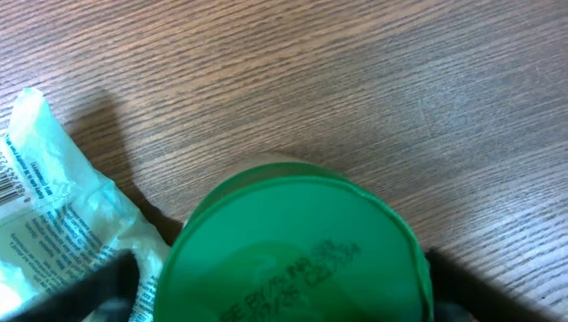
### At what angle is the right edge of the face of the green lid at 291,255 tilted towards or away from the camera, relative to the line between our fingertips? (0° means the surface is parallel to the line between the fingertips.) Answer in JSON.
{"direction": "away", "degrees": 2}

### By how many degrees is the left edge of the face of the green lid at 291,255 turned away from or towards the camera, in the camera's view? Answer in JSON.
{"direction": "towards", "degrees": 4}

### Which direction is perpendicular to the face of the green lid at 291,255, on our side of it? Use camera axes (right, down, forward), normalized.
[0.04, 0.06, -1.00]

